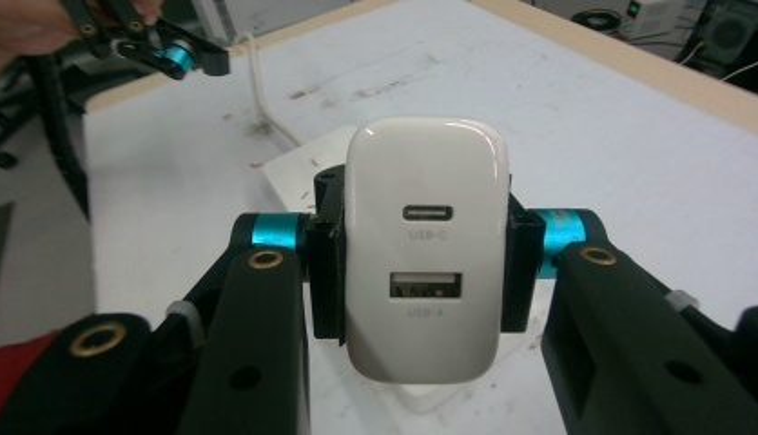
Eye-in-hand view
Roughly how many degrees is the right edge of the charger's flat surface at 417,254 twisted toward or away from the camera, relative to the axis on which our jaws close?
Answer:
toward by 3 degrees
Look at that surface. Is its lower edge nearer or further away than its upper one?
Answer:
further away
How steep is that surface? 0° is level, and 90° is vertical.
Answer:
48 degrees
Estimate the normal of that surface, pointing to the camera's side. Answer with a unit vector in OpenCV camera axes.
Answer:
[-0.03, 0.13, -0.99]
